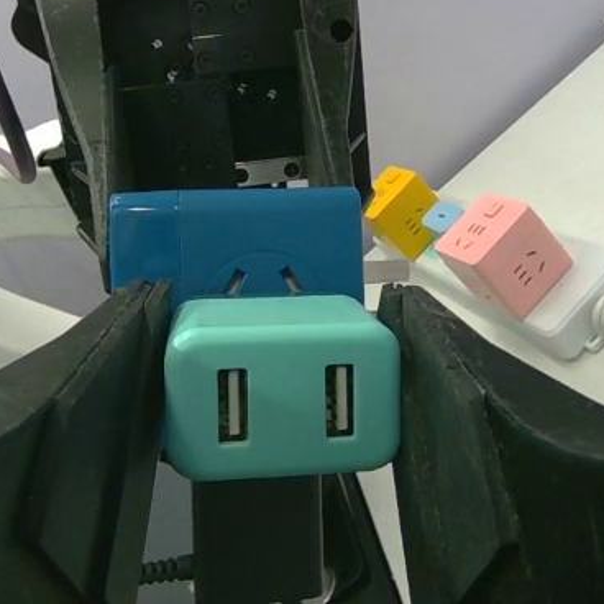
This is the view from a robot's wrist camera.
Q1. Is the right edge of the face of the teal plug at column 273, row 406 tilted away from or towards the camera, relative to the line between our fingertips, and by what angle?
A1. away by 1 degree

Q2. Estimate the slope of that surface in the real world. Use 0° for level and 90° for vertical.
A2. 66 degrees

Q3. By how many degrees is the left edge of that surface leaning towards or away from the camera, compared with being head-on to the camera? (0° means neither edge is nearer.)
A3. 0 degrees

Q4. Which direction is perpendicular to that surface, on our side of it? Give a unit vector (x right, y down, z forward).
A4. x=0.04, y=0.00, z=-1.00

